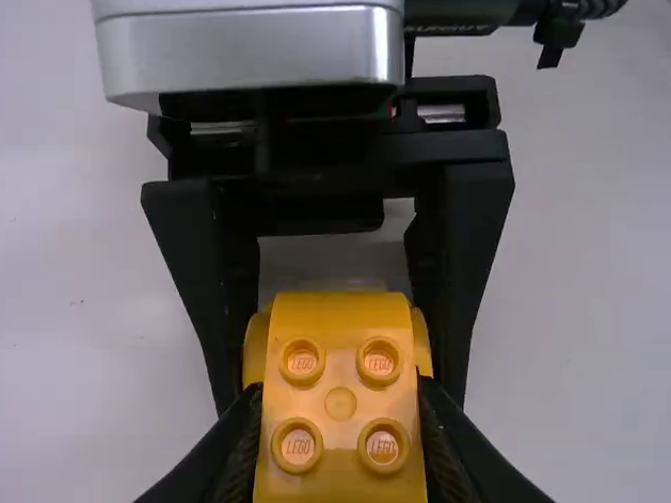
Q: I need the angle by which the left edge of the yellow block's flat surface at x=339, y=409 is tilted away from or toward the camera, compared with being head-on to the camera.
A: 0°
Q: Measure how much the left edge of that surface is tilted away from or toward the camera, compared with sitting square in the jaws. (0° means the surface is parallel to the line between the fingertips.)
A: 1° toward
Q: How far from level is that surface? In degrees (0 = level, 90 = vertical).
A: 7°
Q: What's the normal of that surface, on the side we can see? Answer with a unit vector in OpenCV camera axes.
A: x=0.00, y=-0.48, z=-0.88
